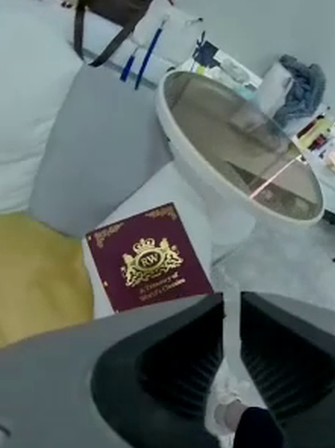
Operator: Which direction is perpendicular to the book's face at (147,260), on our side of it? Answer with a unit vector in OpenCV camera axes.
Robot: (0.07, -0.17, -0.98)
